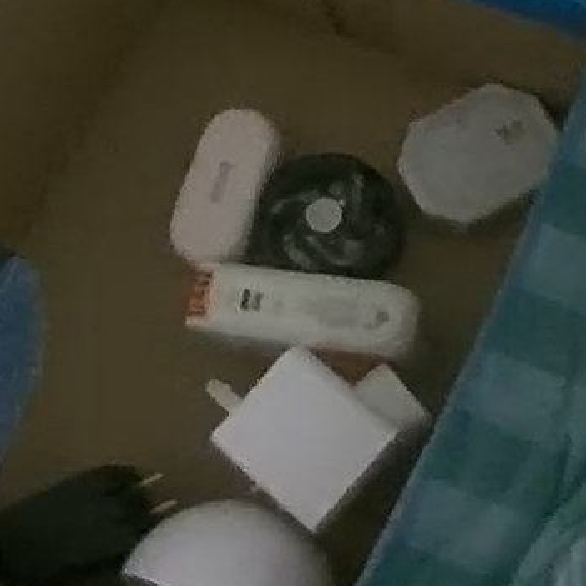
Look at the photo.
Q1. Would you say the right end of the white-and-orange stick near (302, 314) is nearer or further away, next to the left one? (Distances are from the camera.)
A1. nearer

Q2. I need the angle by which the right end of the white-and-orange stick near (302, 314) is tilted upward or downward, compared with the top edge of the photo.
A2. 5 degrees downward

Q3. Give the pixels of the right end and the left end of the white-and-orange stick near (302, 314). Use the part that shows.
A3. (418, 324) and (187, 302)

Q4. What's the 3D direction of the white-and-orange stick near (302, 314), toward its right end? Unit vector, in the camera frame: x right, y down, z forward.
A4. [0.94, 0.08, -0.33]

